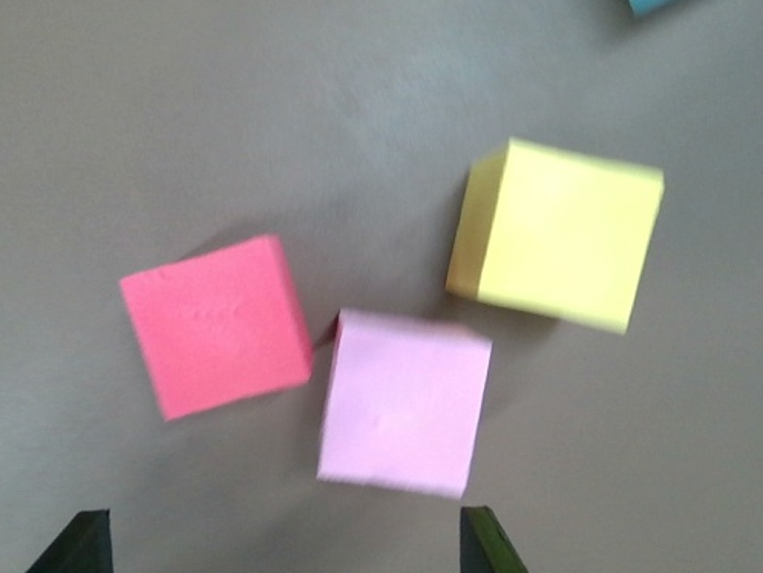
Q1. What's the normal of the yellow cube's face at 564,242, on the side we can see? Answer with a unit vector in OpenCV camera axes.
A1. x=0.09, y=0.06, z=-0.99

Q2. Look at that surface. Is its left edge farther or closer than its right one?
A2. closer

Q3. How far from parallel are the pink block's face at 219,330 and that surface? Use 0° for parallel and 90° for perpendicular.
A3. 1 degree

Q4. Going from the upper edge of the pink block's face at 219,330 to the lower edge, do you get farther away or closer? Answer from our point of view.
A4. farther away

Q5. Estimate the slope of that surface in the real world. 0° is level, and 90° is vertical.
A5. 1 degree

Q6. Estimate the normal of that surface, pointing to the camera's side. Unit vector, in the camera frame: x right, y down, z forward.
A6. x=0.09, y=0.08, z=-0.99

